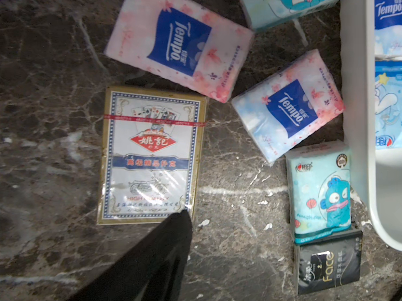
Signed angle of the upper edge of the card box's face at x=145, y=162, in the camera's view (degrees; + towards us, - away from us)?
21
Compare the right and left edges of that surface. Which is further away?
the left edge
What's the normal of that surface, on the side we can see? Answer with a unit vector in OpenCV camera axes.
[-0.14, 0.32, -0.94]
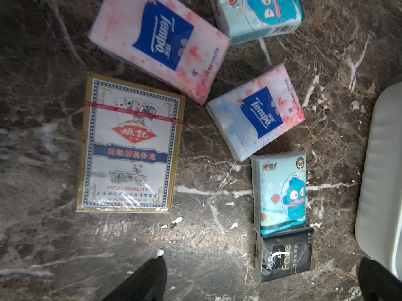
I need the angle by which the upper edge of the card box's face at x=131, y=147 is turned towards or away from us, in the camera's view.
towards us by 5°
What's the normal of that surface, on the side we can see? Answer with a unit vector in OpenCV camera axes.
[0.09, 0.10, -0.99]
